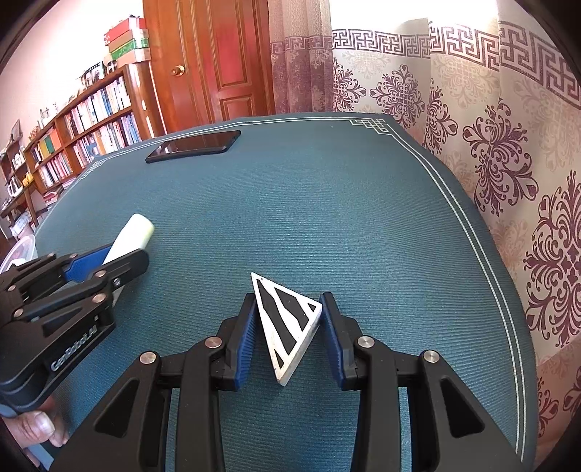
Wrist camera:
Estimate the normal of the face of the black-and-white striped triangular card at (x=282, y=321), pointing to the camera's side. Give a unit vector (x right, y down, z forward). (-0.03, -0.71, -0.71)
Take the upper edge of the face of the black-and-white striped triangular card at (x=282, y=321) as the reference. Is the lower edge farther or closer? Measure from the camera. Closer.
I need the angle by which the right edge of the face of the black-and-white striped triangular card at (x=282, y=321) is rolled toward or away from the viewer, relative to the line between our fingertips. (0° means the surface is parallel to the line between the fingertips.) 3° toward the viewer.
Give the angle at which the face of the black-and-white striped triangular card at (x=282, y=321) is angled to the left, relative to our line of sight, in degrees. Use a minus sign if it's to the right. 3
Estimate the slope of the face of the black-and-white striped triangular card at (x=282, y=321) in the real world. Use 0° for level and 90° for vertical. 3°.
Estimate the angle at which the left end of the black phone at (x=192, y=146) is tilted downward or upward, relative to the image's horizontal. 10° downward.
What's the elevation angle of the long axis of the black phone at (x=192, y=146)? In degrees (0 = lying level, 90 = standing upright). 0°.
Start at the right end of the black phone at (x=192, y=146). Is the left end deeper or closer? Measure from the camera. Deeper.
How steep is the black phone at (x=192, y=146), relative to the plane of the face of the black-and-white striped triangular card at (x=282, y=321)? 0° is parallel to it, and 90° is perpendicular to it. 2°.
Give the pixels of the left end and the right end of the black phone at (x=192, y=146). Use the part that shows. (x=144, y=156) and (x=241, y=139)
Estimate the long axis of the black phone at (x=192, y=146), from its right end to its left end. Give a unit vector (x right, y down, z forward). (-1.00, 0.00, 0.09)
